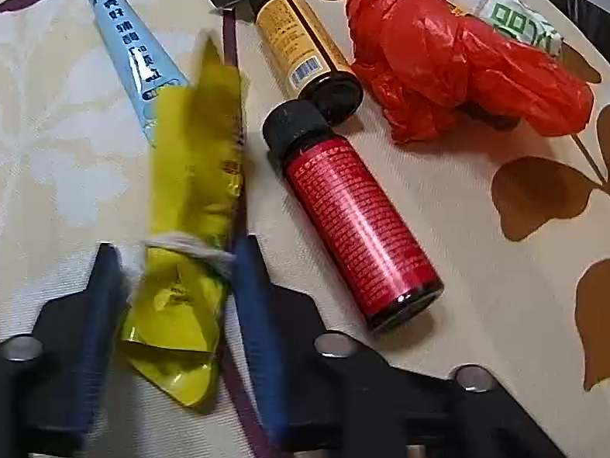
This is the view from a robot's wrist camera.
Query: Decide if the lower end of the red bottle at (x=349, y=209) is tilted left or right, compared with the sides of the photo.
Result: right
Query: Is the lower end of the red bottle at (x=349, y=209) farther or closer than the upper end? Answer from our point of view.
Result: closer
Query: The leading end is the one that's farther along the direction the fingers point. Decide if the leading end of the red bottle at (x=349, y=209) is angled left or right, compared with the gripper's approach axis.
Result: left
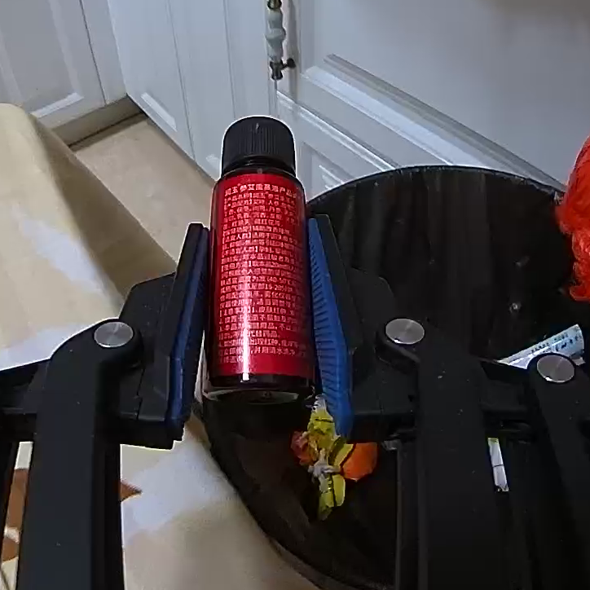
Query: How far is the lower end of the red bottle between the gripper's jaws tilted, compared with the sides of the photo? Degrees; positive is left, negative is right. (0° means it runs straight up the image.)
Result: 3
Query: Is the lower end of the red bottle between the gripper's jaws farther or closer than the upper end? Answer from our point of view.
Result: closer
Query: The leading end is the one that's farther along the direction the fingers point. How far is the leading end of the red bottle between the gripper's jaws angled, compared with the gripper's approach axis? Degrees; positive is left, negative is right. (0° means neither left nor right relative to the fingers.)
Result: -3
